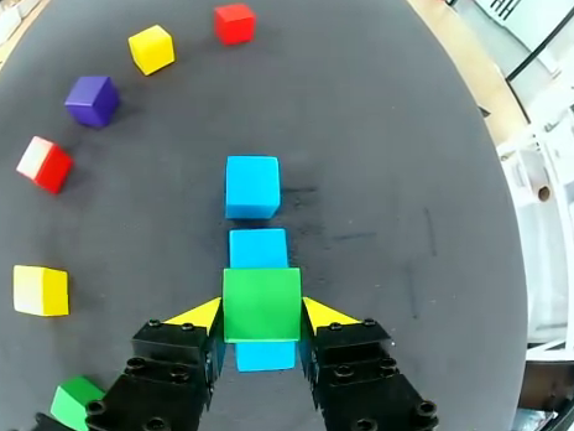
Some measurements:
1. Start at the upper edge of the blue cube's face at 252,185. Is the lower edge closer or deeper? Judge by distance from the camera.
closer
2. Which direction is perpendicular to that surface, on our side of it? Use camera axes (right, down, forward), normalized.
x=0.21, y=-0.25, z=-0.94
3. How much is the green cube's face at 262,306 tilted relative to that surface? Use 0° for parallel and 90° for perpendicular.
7°
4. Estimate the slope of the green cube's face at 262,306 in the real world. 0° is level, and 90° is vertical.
7°
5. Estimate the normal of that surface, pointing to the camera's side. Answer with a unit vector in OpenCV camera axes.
x=0.09, y=-0.27, z=-0.96
